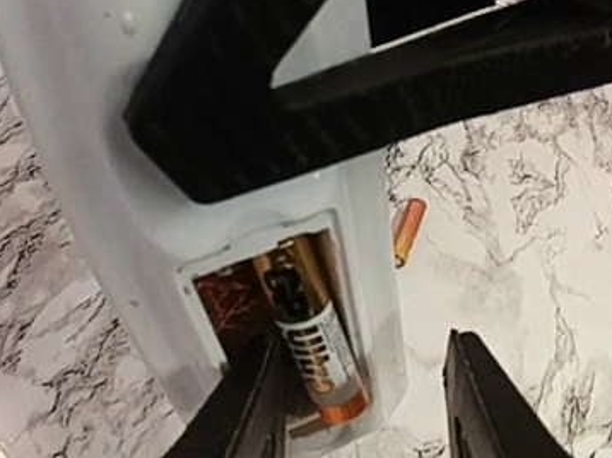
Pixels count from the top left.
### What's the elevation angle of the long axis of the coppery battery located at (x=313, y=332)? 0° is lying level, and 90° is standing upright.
57°

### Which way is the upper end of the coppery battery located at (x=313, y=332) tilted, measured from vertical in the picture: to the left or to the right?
left

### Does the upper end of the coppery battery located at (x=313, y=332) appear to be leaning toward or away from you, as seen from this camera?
toward

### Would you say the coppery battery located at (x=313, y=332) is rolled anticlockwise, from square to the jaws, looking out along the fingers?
yes

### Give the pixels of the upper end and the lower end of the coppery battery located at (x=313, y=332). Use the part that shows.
(x=278, y=243) and (x=350, y=420)

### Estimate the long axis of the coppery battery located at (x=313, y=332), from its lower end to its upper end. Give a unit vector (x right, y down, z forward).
x=-0.25, y=-0.77, z=-0.59

